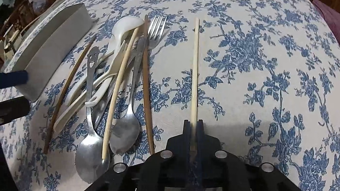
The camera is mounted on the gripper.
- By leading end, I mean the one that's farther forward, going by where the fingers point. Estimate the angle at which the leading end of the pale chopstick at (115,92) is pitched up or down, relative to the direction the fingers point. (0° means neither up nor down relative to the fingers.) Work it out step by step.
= Ends: upper (137,26); lower (104,159)
Axis, lower to upper (right, down, forward): (0.05, -0.87, 0.48)
Fingers: (0.15, -0.30, 0.94)
Result: up by 43°
